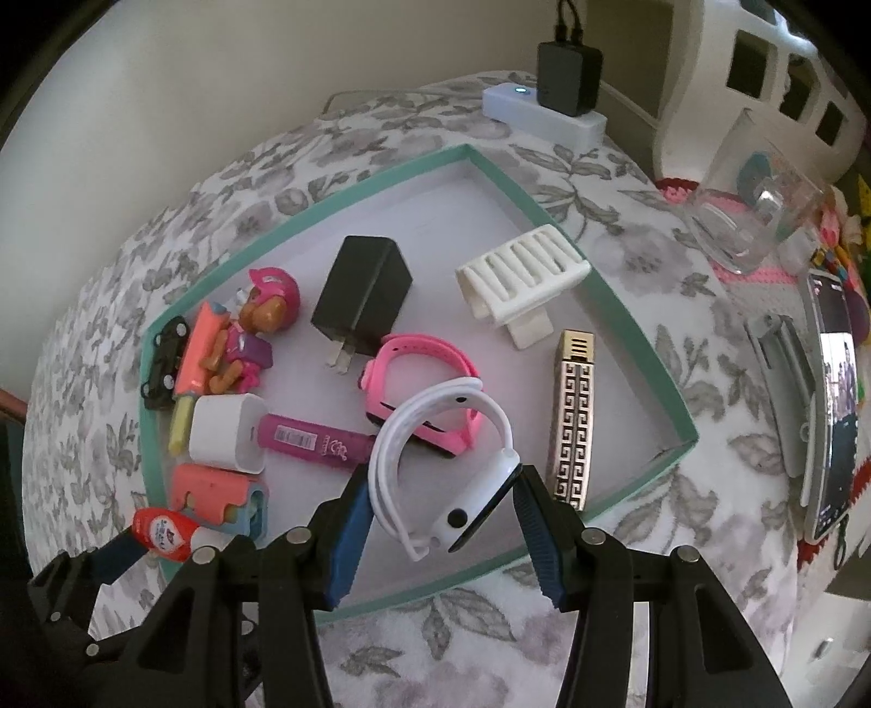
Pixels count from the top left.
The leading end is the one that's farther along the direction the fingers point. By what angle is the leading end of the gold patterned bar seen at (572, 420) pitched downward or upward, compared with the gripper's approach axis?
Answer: Up by 58 degrees.
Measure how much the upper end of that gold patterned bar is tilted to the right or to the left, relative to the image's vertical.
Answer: Right by 4 degrees.
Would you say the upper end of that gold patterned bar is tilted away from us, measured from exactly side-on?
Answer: Yep.
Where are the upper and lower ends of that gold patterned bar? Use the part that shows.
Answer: (575, 329) and (563, 510)
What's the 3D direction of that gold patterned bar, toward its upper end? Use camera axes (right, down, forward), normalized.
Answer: x=0.17, y=-0.91, z=0.37
